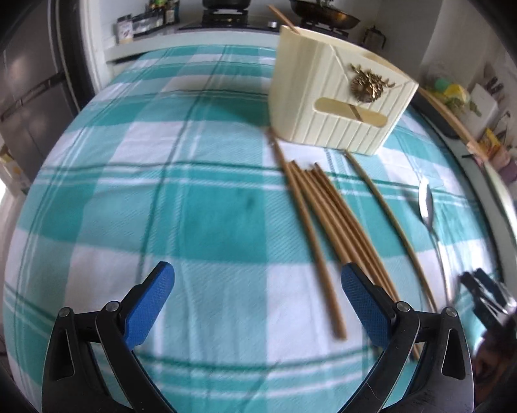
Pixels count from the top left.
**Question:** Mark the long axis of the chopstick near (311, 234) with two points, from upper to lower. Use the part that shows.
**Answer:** (270, 131) and (342, 340)

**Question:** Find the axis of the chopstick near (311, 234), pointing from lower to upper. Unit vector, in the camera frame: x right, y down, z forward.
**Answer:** (-0.22, -0.85, 0.49)

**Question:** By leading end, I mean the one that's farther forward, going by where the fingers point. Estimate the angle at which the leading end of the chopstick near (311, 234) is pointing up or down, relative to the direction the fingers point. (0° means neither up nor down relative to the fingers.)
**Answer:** 45° up.

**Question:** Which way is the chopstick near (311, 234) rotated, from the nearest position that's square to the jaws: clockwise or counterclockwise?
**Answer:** Counterclockwise.

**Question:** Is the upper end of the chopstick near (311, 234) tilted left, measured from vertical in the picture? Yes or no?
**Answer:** Yes.

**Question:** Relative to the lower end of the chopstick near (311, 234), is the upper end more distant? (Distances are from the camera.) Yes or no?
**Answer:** Yes.

